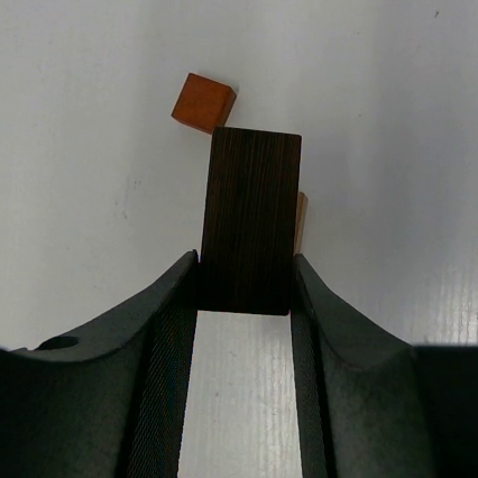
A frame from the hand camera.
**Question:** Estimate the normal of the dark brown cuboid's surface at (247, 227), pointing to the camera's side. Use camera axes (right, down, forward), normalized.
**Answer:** (-0.03, -0.05, -1.00)

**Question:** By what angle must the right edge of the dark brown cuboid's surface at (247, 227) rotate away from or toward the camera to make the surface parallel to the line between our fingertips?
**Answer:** Turn it 2° toward the camera

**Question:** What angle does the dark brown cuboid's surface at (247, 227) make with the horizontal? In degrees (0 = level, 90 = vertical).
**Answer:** 12°

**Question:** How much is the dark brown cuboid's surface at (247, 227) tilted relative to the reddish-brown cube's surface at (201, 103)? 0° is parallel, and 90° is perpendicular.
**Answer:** 10°

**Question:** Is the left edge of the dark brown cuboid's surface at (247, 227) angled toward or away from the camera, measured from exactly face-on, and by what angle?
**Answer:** 1° away from the camera

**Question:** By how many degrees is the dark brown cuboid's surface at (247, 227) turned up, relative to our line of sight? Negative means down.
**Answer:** 4

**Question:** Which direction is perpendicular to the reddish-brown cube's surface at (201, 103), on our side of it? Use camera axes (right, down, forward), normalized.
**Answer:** (-0.21, -0.04, -0.98)

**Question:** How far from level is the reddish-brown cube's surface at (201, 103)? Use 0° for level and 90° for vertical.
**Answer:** 2°

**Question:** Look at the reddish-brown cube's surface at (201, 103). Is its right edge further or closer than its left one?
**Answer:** Closer

